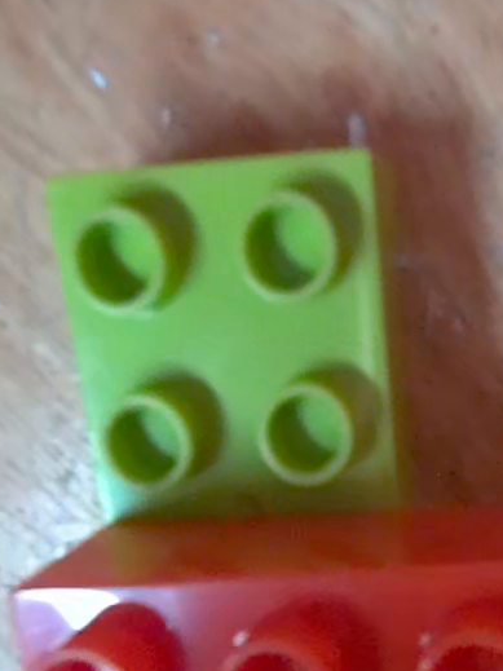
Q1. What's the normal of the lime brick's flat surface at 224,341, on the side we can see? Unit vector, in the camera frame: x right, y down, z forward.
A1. [-0.24, 0.05, -0.97]

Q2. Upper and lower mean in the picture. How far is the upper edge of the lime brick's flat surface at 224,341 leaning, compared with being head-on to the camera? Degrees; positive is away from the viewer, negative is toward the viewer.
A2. -4

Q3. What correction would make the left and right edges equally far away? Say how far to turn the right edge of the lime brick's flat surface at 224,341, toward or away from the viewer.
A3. Turn it 16 degrees away from the viewer.

